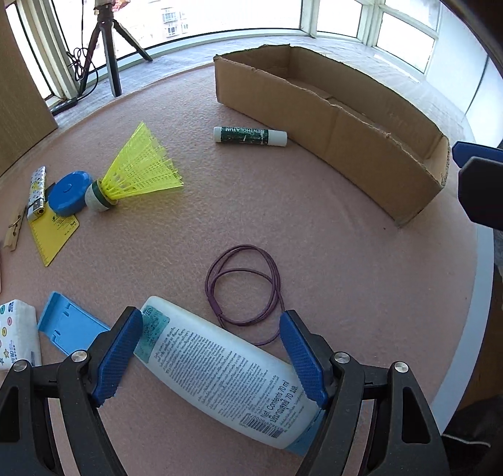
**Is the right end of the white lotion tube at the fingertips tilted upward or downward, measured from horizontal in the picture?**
Downward.

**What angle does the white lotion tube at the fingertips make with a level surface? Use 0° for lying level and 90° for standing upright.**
11°.

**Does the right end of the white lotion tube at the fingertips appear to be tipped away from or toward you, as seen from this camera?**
Toward me.

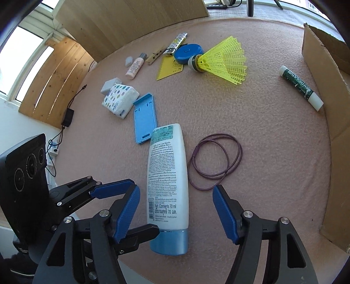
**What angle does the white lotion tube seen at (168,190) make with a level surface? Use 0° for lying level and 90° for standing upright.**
3°.

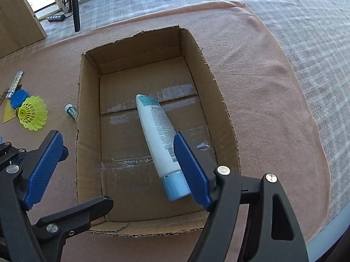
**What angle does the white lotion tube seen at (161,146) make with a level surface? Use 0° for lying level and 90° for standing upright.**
5°.

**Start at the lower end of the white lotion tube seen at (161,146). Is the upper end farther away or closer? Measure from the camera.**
Farther away.

